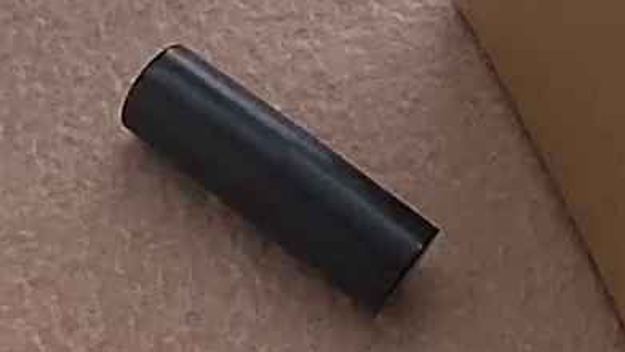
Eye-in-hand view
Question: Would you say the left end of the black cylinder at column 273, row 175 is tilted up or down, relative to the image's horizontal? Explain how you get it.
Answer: Ends: left column 140, row 73; right column 404, row 278
Result: Up

